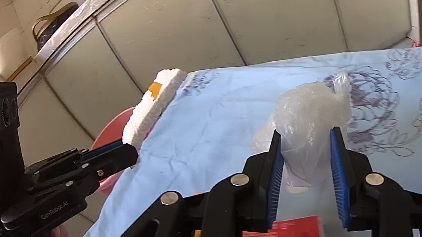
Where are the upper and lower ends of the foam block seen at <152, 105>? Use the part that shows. <179, 66> and <128, 146>
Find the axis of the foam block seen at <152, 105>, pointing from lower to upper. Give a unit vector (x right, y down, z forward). x=0.53, y=-0.84, z=0.11
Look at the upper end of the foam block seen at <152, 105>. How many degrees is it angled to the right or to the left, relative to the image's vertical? right by 33 deg
